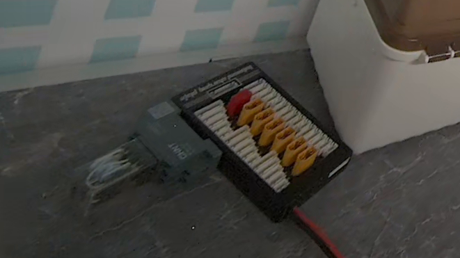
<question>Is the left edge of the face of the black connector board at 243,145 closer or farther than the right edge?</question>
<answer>closer</answer>
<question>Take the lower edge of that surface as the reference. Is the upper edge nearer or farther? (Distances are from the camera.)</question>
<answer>farther</answer>
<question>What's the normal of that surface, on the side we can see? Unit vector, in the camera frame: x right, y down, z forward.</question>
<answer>(0.17, -0.64, -0.75)</answer>
